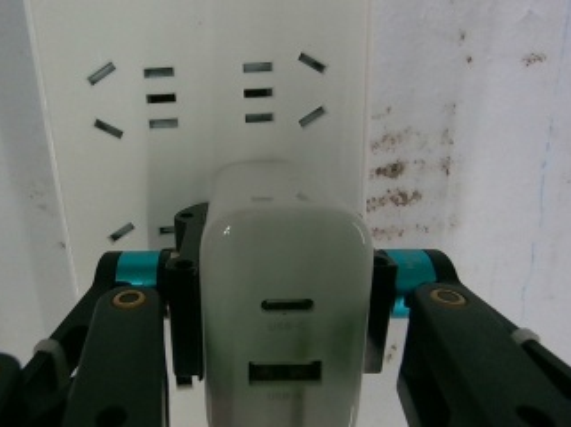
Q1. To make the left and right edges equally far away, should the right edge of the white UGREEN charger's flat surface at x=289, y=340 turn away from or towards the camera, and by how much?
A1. Turn it towards the camera by 12°.

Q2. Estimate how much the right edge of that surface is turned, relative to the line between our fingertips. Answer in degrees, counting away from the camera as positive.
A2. 1

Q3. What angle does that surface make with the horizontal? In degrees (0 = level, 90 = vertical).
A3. 3°.

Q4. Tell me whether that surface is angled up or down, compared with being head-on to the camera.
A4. Down.

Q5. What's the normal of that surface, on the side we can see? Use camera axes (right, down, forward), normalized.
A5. x=0.17, y=0.27, z=-0.95

